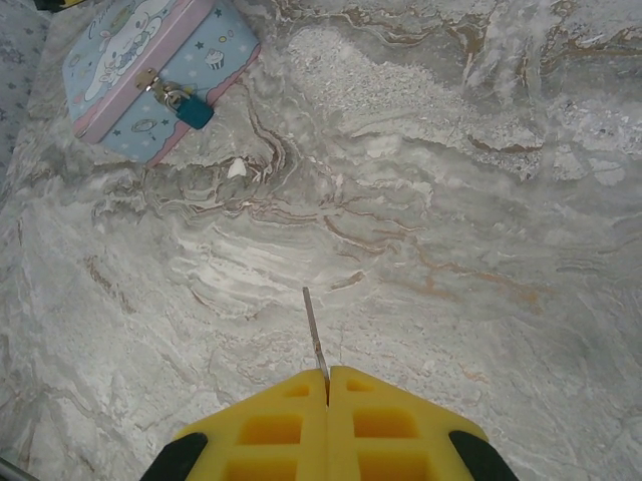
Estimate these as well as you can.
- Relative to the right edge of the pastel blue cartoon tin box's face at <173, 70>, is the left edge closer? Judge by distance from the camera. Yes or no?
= Yes.
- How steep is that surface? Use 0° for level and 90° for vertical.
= 88°.
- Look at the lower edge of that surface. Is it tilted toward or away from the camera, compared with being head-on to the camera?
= Away from the camera.
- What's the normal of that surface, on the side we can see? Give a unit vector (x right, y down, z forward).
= [0.43, 0.77, -0.47]
